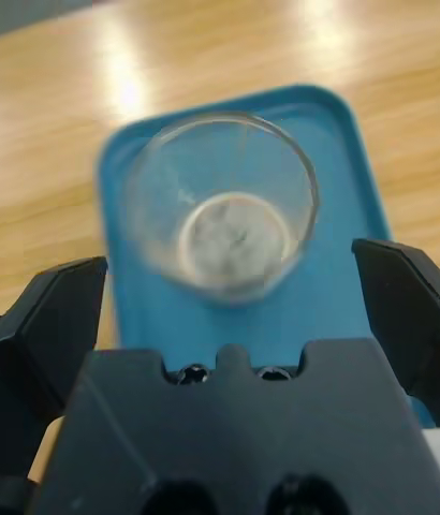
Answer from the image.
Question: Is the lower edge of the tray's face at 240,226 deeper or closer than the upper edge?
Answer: Closer

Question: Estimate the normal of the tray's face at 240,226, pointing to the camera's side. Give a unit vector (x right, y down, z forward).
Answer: x=-0.16, y=-0.22, z=-0.96

